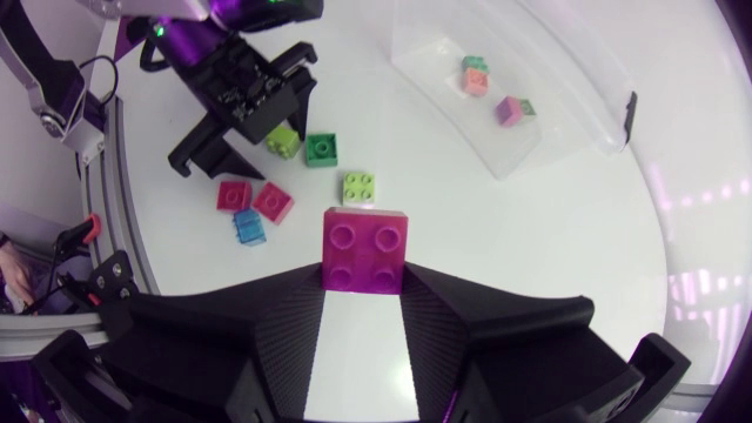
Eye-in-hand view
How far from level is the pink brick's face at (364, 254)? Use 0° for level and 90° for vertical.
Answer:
19°
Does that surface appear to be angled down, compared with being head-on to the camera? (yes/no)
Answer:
Yes
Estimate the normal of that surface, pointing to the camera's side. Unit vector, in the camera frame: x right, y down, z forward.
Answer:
x=0.02, y=0.10, z=-0.99
